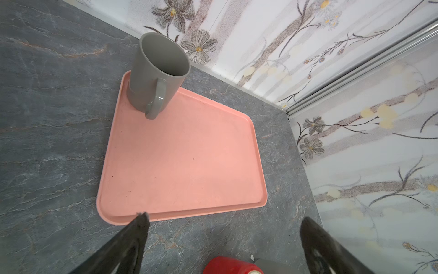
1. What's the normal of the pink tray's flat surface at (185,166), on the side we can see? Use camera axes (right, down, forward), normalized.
x=0.61, y=-0.38, z=-0.70
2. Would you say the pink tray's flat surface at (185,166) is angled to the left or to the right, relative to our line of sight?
To the right
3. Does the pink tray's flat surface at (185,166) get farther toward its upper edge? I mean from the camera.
Yes
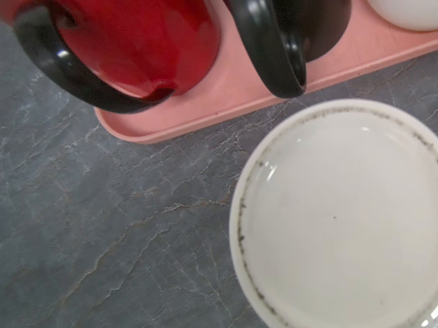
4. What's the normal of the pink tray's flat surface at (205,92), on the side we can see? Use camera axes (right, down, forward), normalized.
x=-0.52, y=-0.26, z=-0.81
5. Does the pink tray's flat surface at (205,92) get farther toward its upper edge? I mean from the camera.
Yes
